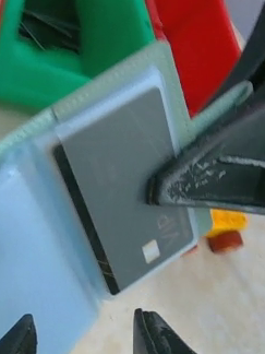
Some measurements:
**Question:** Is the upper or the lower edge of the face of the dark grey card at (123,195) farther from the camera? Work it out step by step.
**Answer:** Normal (right, down, forward): [0.57, 0.29, -0.77]
Result: the lower edge

